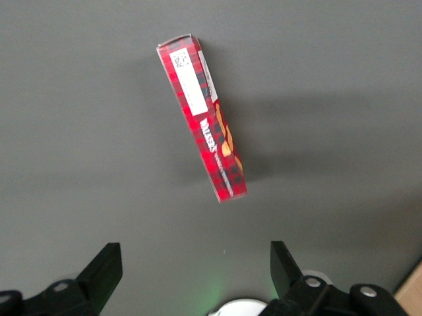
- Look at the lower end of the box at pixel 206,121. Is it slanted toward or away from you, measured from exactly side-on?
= away from me
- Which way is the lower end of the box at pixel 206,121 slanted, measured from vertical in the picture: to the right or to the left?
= to the right
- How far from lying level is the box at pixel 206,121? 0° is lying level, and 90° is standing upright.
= 0°
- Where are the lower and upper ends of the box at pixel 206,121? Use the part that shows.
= 234,198 and 175,37
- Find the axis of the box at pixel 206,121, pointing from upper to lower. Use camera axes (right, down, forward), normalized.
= x=0.33, y=0.86, z=0.38
